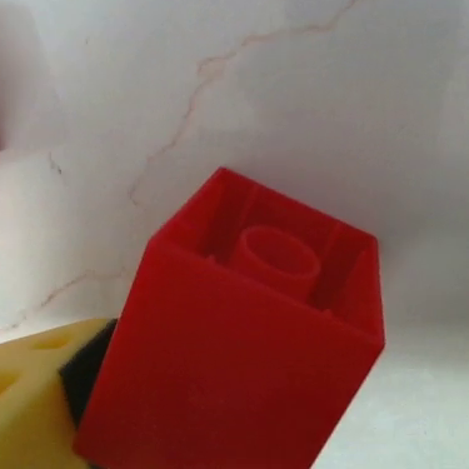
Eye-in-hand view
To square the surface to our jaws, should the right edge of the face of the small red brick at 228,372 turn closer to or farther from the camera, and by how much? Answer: Turn it 3° farther from the camera.
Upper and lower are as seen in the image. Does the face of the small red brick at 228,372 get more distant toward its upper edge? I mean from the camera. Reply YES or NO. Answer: NO
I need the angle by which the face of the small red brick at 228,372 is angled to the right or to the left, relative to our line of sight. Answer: 14° left.
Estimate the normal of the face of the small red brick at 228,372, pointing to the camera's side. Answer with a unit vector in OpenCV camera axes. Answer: [-0.20, 0.35, -0.91]
